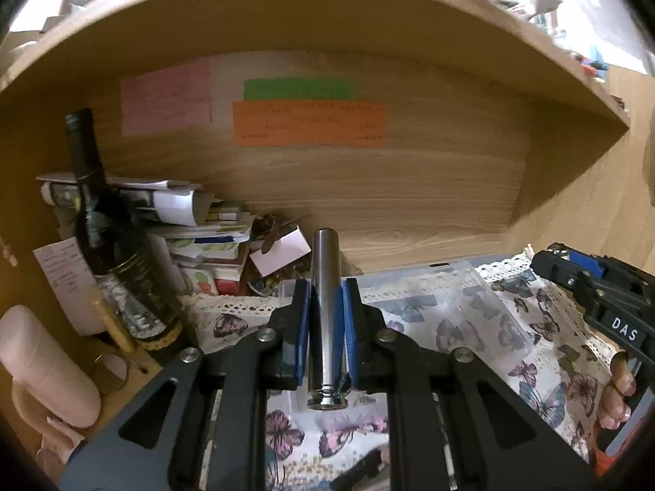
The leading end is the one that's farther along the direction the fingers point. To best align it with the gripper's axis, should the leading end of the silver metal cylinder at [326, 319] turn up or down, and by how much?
turn it down by 25 degrees
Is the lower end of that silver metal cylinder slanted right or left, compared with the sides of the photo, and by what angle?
left by 1 degree
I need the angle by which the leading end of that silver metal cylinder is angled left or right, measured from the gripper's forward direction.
right by 1 degree
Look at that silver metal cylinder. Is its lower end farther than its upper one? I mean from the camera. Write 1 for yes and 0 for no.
0
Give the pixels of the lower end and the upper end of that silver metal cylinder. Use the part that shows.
[325, 410] and [327, 228]
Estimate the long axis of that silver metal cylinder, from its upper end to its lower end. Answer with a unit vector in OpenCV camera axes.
(-0.01, 0.72, -0.70)
